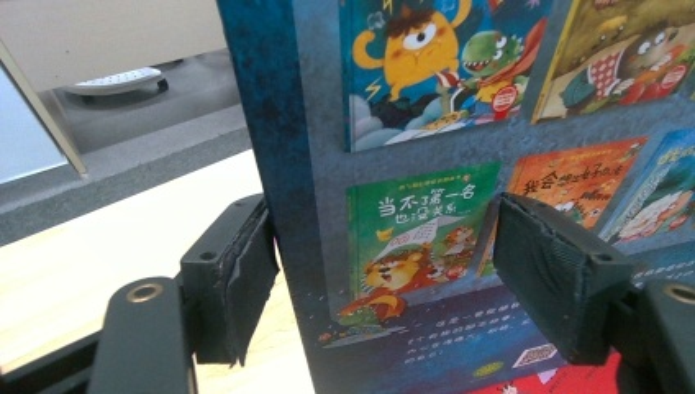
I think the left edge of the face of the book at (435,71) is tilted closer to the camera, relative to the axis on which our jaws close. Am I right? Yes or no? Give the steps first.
Normal (right, down, forward): x=0.21, y=0.60, z=-0.77
Line between the fingertips: x=1.00, y=0.01, z=0.00
Result: yes

